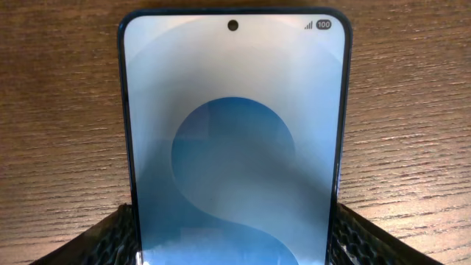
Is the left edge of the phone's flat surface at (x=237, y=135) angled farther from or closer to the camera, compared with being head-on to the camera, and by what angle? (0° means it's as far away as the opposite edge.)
closer to the camera by 1°
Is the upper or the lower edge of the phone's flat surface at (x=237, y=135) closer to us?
the upper edge
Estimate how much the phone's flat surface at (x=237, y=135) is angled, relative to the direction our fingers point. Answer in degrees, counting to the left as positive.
-1
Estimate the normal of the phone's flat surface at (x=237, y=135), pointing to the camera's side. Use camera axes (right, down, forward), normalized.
(0.02, 0.20, -0.98)
